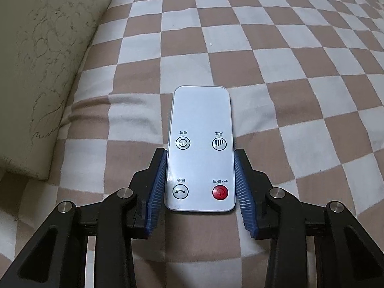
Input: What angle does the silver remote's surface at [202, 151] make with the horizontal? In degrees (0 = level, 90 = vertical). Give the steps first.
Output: Normal (right, down, forward): [-0.03, -0.35, -0.94]
Up: [-0.07, -0.36, -0.93]
Result: 2 deg
